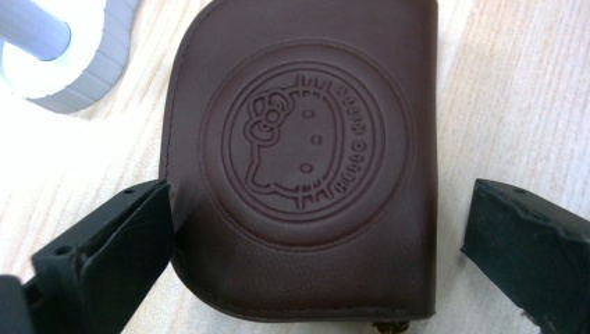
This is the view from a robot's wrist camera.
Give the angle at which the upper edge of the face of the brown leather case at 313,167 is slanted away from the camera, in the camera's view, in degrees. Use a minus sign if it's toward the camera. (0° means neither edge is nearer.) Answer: 8
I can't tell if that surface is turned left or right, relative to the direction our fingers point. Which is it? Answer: Left.
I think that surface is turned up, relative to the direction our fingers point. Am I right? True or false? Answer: True.
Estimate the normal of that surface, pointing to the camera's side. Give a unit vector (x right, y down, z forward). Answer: x=-0.18, y=-0.13, z=-0.97
